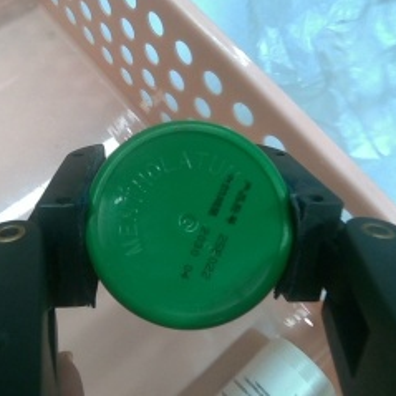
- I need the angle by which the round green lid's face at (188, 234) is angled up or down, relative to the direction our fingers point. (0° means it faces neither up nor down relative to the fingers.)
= up by 23°
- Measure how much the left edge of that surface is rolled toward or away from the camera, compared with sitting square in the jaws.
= 0°
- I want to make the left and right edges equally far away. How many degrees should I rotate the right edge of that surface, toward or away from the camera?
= turn it toward the camera by 4°
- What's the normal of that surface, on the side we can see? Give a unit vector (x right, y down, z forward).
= (0.10, -0.09, -0.99)
